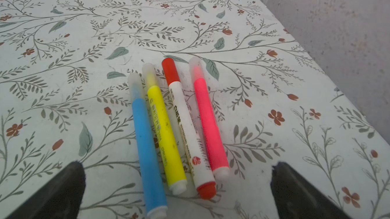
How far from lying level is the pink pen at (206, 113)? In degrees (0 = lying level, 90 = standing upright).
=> 1°
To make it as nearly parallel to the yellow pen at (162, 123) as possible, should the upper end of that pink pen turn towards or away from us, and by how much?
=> turn it 4° towards us
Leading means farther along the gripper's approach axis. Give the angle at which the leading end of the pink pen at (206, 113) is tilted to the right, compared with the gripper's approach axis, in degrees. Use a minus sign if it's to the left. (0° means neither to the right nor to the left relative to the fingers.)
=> -6
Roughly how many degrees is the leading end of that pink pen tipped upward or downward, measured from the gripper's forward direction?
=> 16° upward
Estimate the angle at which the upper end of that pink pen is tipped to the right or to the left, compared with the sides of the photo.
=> 14° to the left
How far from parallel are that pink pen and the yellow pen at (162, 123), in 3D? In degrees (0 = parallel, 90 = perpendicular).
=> 10°
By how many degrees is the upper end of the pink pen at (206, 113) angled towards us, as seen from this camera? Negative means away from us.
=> -35
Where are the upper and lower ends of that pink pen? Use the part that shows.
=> (193, 57) and (222, 179)
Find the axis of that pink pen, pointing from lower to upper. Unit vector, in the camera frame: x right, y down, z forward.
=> x=-0.17, y=-0.82, z=0.55
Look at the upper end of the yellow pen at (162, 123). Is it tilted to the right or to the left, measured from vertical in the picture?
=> to the left
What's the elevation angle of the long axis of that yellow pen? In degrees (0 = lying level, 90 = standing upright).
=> 0°
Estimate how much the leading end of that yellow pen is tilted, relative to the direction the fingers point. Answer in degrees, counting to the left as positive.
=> 17
